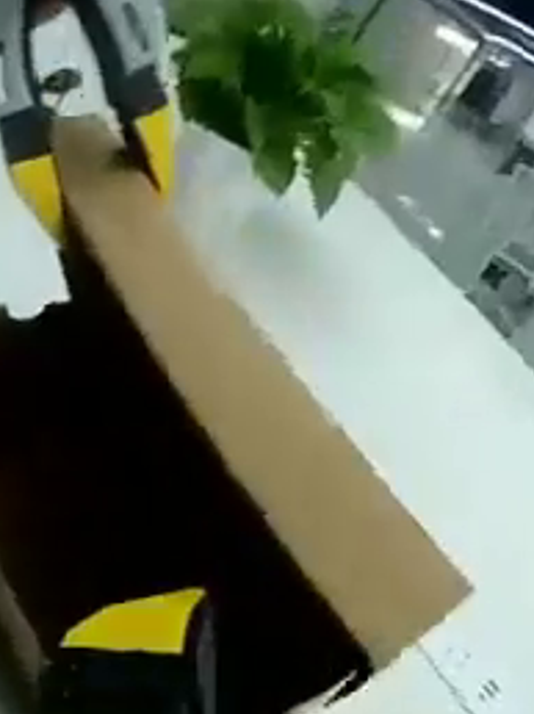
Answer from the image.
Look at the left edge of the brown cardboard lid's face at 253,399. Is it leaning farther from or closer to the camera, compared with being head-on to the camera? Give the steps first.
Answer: Normal (right, down, forward): (0.17, -0.65, -0.74)
Result: closer
